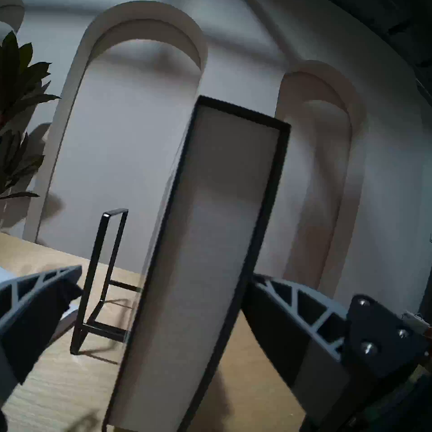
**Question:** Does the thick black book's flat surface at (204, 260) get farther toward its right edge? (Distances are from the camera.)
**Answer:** Yes.

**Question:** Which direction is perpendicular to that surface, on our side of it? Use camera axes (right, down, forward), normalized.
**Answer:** [0.26, 0.06, -0.96]

